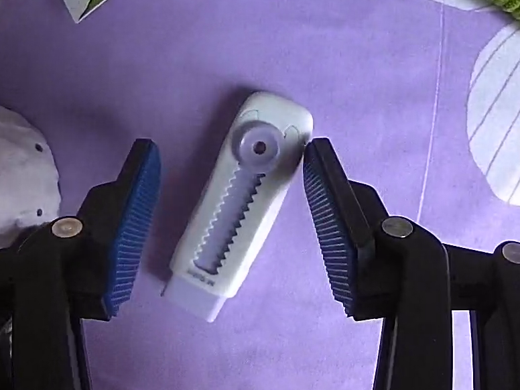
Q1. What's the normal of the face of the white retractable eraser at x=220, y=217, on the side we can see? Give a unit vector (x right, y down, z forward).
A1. x=-0.14, y=0.12, z=-0.98

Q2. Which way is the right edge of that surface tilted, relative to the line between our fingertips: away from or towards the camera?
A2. towards

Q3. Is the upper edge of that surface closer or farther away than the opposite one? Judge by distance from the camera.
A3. closer

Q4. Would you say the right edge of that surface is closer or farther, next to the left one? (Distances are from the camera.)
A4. closer

